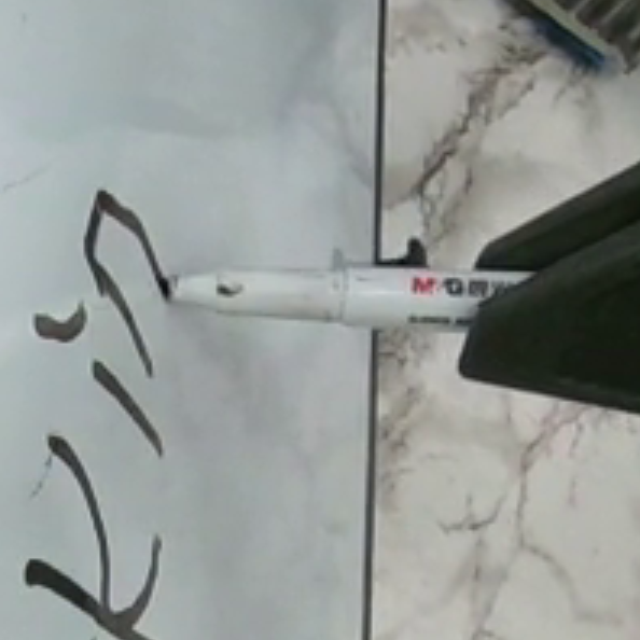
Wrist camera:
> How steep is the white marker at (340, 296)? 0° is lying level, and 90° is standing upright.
49 deg.
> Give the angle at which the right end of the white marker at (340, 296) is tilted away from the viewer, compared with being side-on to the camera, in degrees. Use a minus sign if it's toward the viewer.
-12
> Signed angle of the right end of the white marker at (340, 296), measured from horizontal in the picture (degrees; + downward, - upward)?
2
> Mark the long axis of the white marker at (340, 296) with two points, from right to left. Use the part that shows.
(522, 302) and (169, 291)
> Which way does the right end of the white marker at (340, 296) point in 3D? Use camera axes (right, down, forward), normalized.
[0.97, 0.06, -0.21]
